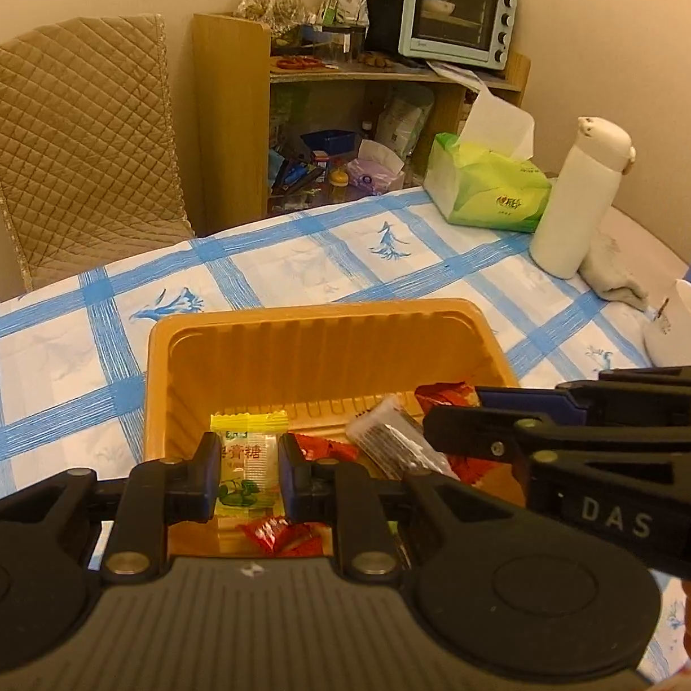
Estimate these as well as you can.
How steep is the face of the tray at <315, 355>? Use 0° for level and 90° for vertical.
75°
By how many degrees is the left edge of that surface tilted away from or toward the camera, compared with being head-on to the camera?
16° toward
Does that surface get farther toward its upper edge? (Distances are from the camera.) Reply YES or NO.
NO
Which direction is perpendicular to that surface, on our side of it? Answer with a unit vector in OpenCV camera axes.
(0.28, 0.57, -0.77)
